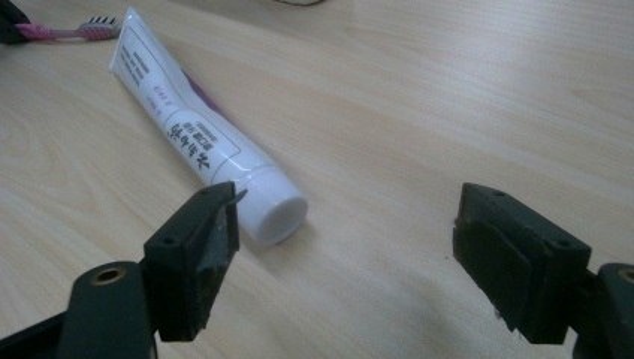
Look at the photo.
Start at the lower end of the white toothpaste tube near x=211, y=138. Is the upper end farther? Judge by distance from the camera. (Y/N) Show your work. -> Ends: upper x=105, y=26; lower x=296, y=228
Axis, lower to upper (right, down, forward): (-0.65, -0.58, 0.48)
Result: Y
